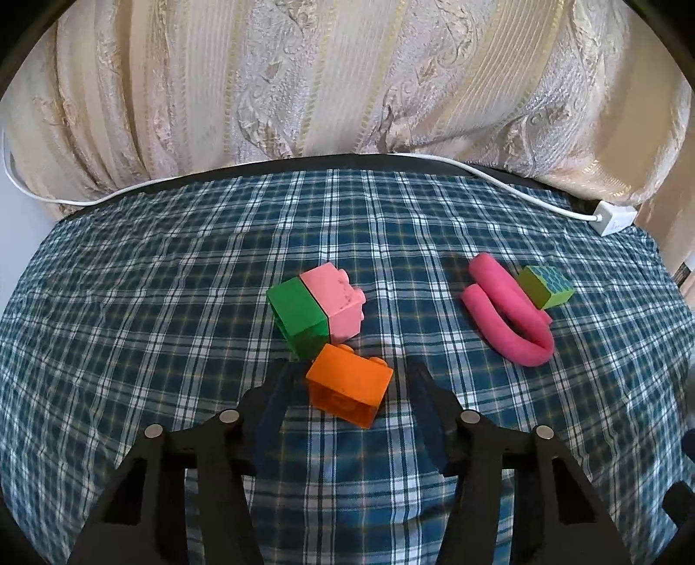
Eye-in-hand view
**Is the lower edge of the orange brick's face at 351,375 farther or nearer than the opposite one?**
nearer

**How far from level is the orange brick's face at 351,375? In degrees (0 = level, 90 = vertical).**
1 deg

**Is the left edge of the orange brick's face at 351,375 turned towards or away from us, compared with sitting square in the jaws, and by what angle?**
towards us by 1 deg

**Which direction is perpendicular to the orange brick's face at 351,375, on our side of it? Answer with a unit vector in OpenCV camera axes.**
(0.03, -0.67, -0.74)

